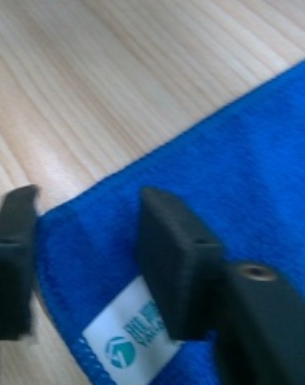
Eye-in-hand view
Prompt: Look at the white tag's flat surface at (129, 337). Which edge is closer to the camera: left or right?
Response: Left.

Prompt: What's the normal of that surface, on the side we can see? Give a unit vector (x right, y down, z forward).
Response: (0.26, -0.40, -0.88)

